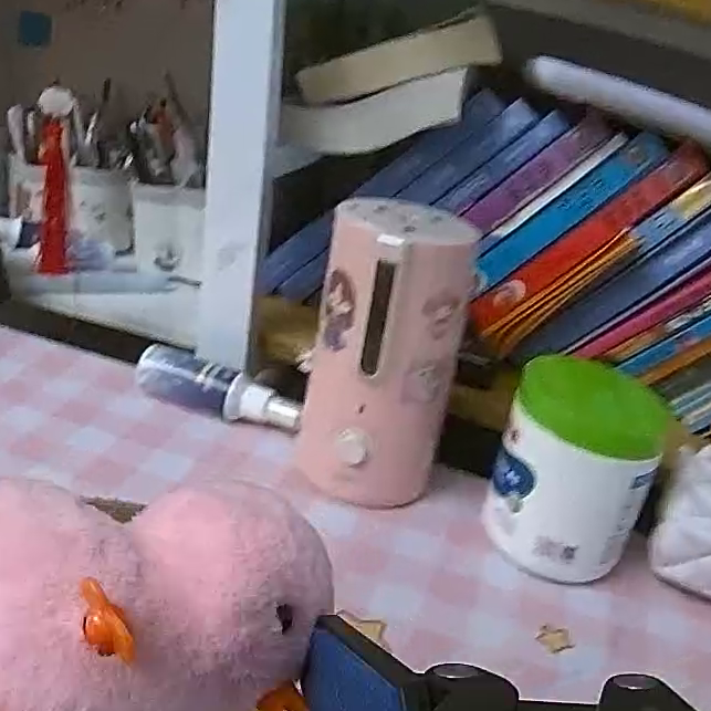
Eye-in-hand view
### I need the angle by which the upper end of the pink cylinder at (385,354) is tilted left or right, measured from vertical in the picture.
10 degrees right

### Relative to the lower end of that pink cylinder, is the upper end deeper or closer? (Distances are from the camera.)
closer

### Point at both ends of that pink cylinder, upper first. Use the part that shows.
(407,201) and (356,506)

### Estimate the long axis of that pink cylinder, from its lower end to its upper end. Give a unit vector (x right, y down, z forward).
[0.15, -0.92, -0.37]

